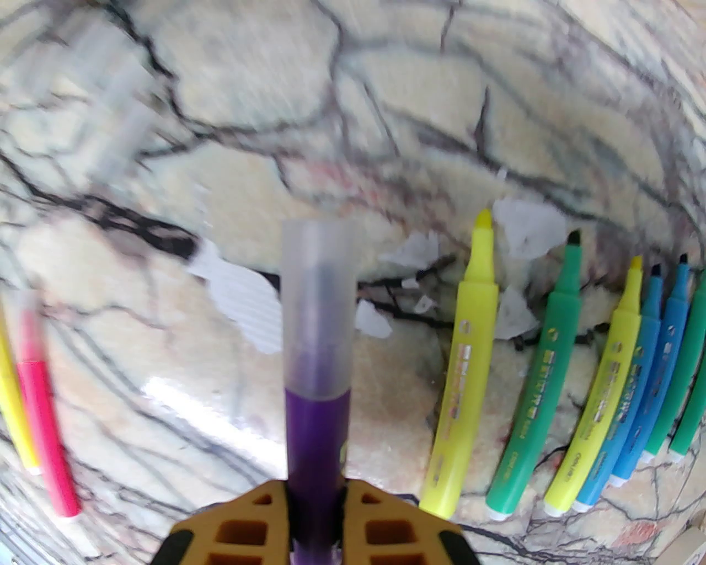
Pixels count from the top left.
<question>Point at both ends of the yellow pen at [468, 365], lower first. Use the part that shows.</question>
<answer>[432, 516] and [484, 209]</answer>
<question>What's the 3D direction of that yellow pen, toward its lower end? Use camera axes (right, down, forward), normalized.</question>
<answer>x=-0.11, y=0.99, z=-0.01</answer>
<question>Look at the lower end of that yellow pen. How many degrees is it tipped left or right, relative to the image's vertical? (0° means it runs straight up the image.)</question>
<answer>10° left</answer>
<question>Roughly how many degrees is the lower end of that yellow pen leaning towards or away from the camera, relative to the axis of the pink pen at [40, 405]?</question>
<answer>2° towards</answer>
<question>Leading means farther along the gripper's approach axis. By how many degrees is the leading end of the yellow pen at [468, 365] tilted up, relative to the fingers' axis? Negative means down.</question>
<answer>63</answer>
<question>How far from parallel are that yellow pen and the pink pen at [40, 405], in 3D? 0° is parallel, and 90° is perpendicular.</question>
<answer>10°</answer>
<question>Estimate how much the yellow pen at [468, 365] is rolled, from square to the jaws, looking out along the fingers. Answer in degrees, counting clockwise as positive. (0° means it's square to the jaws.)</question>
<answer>8</answer>
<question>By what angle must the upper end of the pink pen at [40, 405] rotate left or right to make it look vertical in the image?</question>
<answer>Turn it 11° right</answer>
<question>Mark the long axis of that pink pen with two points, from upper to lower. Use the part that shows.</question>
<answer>[29, 289] and [71, 516]</answer>
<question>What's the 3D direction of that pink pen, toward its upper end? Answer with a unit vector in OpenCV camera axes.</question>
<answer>x=-0.06, y=-1.00, z=0.04</answer>
